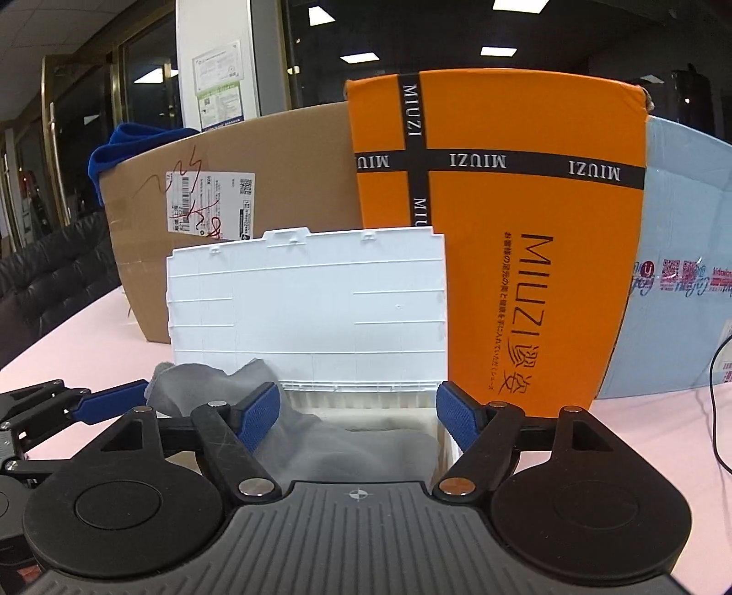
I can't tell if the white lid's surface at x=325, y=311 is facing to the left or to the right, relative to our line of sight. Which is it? left
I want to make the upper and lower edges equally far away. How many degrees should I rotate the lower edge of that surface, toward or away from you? turn it 4° toward me
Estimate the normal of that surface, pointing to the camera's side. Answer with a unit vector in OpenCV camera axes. [-0.13, 0.03, -0.99]
